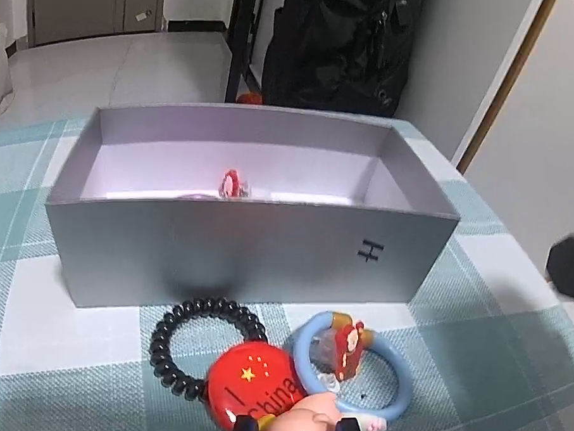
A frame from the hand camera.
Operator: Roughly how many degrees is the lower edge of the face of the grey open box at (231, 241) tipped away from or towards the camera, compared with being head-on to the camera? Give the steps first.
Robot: Normal (right, down, forward): x=0.16, y=0.62, z=-0.77
Result: away by 42°
